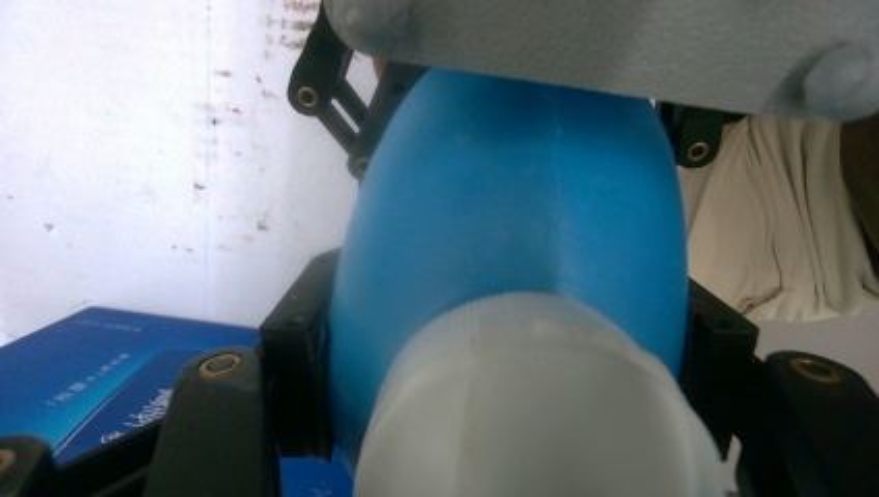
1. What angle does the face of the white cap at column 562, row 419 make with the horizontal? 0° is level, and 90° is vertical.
45°
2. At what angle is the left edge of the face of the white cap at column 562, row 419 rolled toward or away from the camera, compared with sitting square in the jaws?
1° away
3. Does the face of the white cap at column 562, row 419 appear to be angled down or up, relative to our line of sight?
up
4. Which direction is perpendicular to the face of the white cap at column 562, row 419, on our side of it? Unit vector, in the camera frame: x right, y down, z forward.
x=-0.01, y=-0.49, z=-0.87
